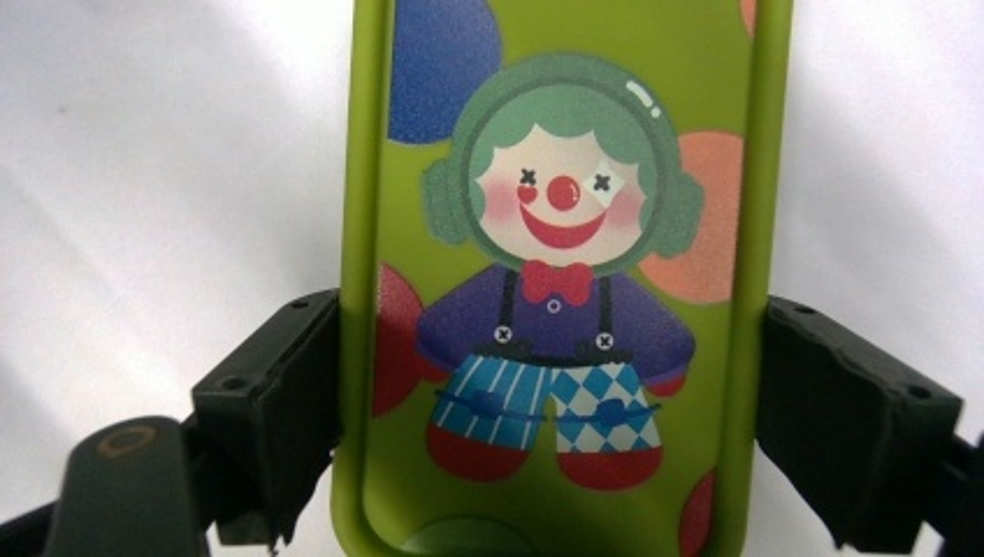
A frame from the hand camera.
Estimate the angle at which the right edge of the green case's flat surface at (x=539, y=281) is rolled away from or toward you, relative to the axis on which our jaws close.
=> 2 degrees toward.
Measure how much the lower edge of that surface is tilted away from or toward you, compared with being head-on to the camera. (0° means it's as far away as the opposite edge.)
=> 3 degrees away.
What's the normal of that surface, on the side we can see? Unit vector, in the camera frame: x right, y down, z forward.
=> x=-0.02, y=0.04, z=-1.00
